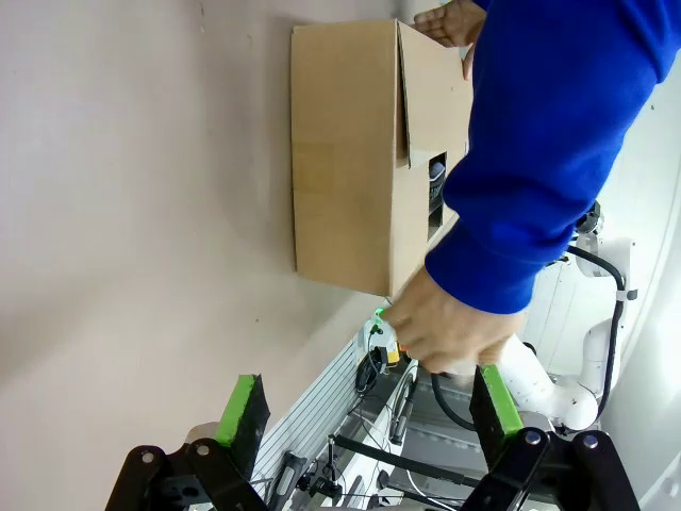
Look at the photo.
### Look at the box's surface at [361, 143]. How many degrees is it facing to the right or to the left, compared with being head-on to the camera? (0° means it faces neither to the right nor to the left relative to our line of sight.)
Left by 24 degrees.

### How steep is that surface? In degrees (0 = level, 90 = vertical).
89 degrees.

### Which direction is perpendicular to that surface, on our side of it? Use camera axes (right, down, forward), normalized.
x=-0.45, y=0.37, z=-0.82

